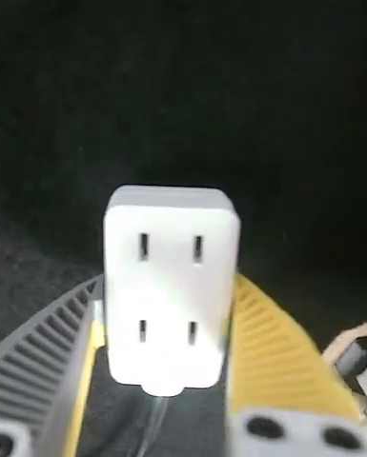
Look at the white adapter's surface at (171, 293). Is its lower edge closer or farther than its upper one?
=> Farther.
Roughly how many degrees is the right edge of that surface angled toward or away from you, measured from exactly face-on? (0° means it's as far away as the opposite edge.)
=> 2° away.
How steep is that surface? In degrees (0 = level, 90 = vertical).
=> 3°.
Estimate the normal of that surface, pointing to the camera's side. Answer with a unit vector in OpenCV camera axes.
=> [0.05, 0.39, -0.92]
